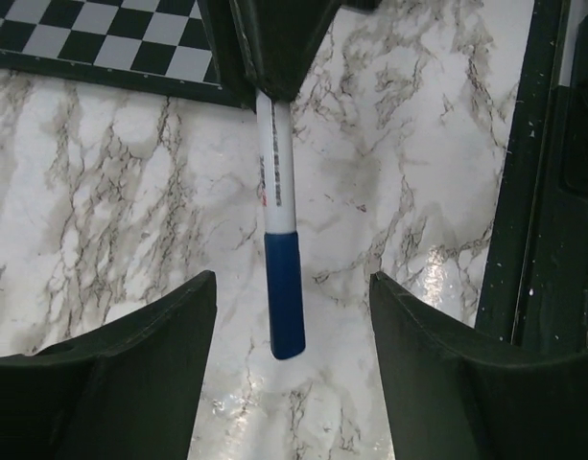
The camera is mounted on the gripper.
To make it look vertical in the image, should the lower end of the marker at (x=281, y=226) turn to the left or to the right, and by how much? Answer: Turn it 3° left
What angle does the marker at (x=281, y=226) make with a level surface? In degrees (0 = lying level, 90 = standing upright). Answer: 27°
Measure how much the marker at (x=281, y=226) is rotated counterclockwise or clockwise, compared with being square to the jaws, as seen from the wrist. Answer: 3° CCW
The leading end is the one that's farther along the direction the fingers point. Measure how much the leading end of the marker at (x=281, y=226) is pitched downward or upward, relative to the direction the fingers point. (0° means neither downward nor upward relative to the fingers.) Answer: 49° up
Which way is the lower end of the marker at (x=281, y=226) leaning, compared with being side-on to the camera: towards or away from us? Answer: Away
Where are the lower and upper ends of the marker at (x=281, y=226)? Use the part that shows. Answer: (x=287, y=358) and (x=274, y=91)
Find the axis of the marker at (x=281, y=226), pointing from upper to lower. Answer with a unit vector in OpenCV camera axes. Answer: (0.04, 0.99, 0.14)
